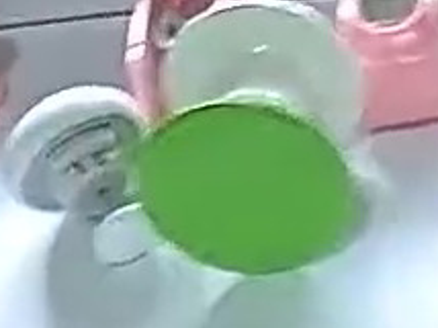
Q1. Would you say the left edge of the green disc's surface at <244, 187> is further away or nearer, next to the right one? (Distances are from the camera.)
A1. Further away

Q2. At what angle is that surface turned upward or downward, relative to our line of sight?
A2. Down by 37 deg

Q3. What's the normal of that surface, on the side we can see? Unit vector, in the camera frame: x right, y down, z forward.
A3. [-0.16, 0.59, -0.80]

